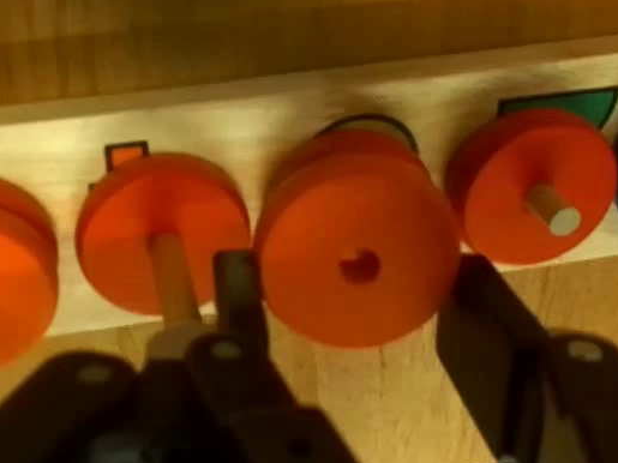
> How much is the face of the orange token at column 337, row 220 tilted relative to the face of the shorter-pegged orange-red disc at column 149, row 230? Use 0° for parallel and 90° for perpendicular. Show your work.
Normal (right, down, forward): x=0.13, y=0.34, z=-0.93
Other normal: x=0.22, y=0.46, z=-0.86
Result: 10°
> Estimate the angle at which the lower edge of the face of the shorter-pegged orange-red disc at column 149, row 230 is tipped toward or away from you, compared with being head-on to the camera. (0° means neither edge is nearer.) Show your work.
Normal (right, down, forward): x=0.22, y=0.46, z=-0.86
Result: away from me by 28°
